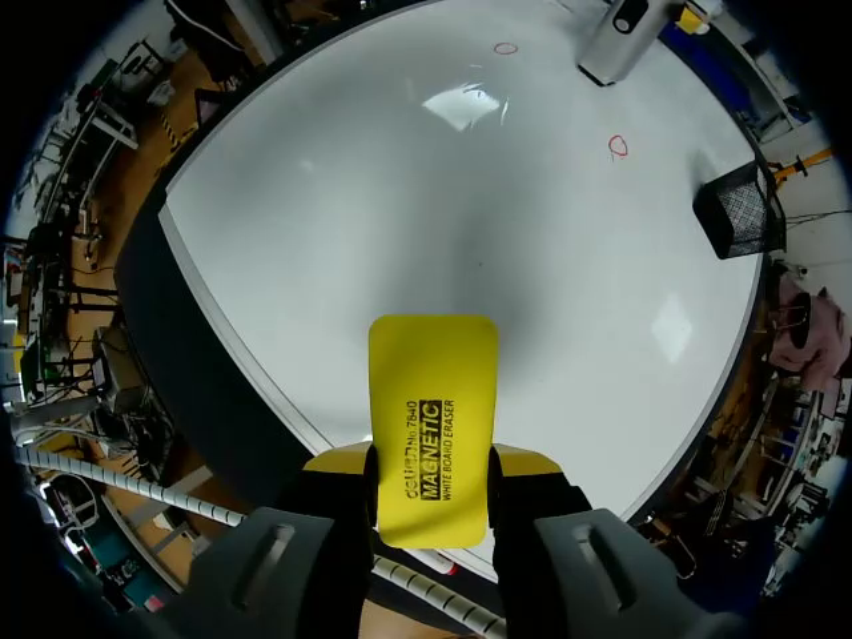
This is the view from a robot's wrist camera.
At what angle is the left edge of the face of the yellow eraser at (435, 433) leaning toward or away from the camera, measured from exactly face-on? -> 1° away
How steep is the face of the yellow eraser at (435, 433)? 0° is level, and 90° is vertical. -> 2°
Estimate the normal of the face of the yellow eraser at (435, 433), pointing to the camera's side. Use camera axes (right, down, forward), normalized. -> [-0.05, -0.04, -1.00]
